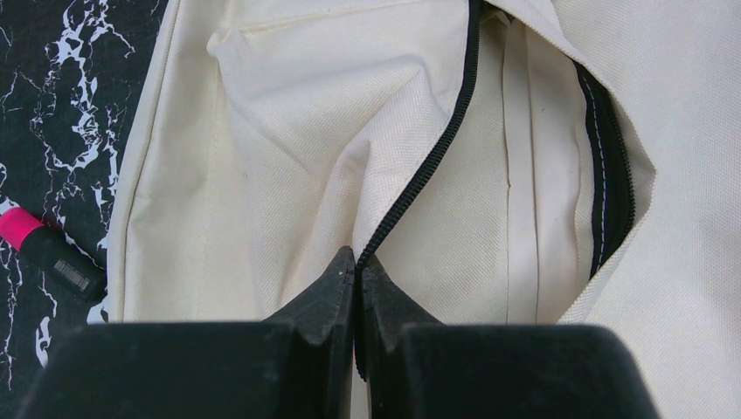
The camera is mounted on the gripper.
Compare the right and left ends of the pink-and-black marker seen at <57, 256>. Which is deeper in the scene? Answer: Left.
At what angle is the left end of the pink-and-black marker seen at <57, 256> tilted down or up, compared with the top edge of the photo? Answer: 40° up.
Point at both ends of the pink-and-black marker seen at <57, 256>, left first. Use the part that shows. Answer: <4, 213> and <104, 296>
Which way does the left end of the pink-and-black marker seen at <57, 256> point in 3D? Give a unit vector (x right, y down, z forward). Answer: x=-0.83, y=-0.54, z=0.17
